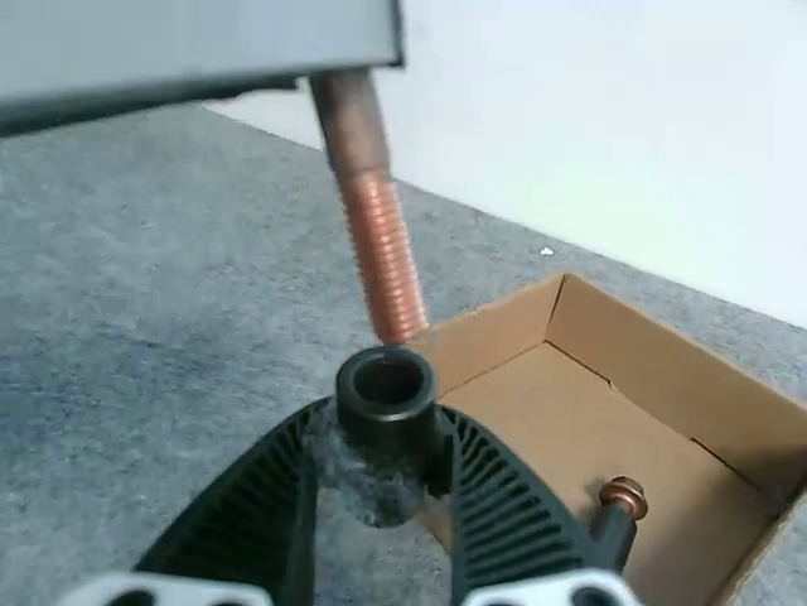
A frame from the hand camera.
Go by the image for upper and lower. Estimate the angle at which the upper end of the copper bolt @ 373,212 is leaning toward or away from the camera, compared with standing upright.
26 degrees away from the camera
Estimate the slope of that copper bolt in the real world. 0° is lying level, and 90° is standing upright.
59 degrees
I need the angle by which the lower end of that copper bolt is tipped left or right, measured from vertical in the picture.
14 degrees right
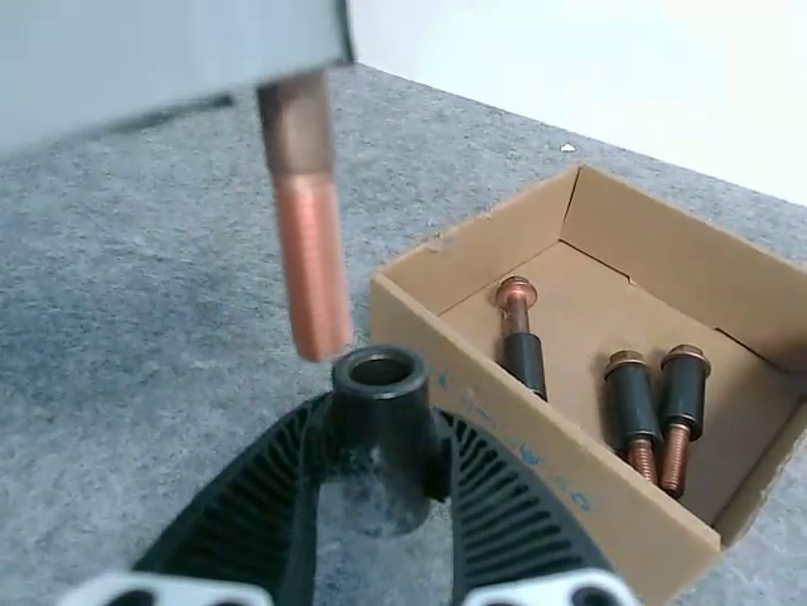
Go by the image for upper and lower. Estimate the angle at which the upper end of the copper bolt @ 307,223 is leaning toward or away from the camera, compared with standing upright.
18 degrees away from the camera
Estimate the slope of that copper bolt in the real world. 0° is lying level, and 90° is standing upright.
71 degrees
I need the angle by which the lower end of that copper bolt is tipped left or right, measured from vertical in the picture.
8 degrees right
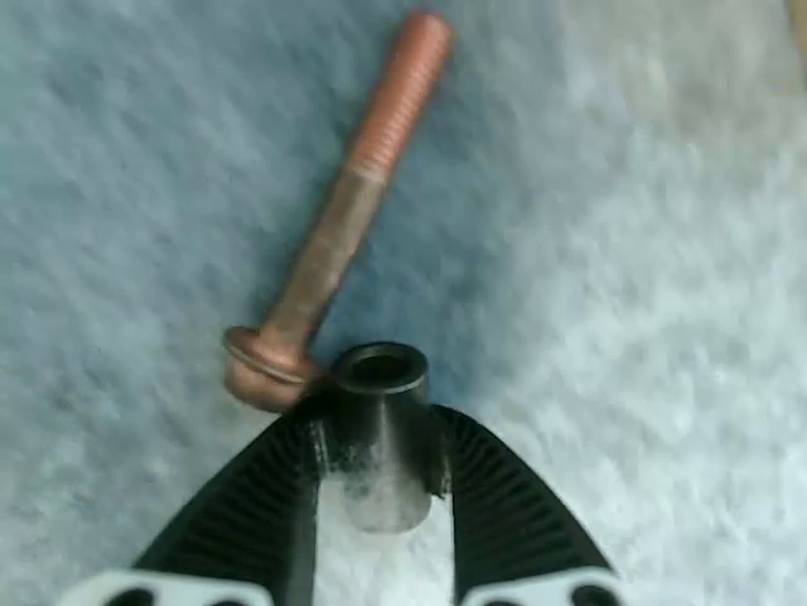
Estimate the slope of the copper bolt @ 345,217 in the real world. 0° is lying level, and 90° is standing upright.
1 degree
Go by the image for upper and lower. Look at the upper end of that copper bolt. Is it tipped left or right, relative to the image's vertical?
right
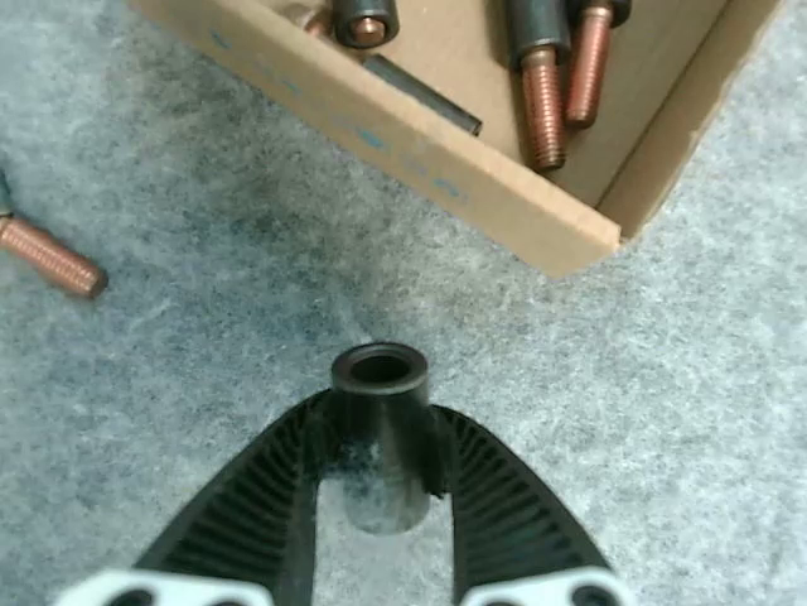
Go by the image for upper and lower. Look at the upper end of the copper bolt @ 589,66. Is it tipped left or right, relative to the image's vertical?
right
